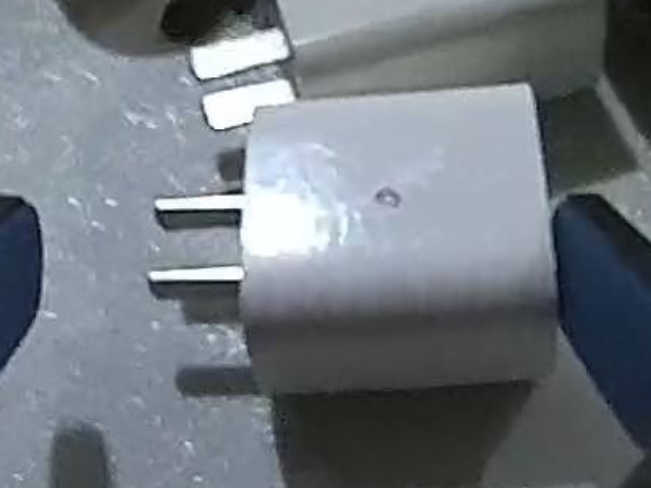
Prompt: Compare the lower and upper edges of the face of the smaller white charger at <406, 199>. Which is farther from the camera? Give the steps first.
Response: Normal (right, down, forward): [-0.08, -0.55, -0.83]
Result: Upper

